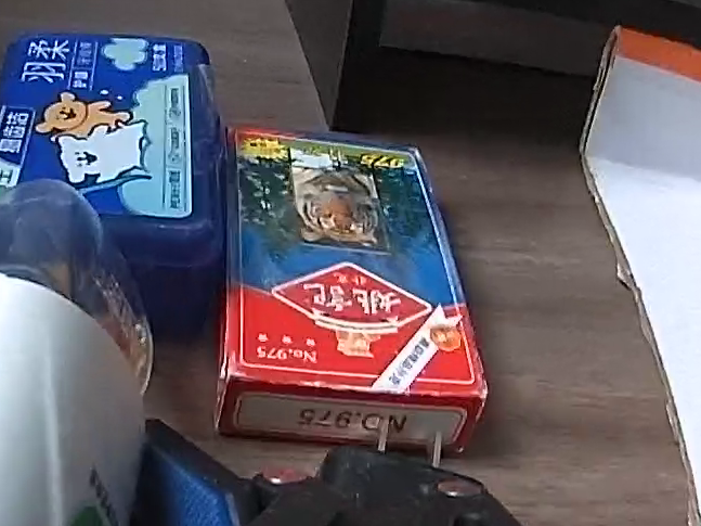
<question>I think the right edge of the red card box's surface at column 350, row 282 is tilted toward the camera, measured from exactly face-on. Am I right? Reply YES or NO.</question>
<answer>NO</answer>
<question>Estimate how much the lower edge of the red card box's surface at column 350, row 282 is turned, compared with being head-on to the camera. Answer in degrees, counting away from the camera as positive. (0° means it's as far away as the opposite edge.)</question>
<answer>-47</answer>
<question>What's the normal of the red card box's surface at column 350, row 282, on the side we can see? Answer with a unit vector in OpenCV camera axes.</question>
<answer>x=0.24, y=-0.72, z=-0.65</answer>
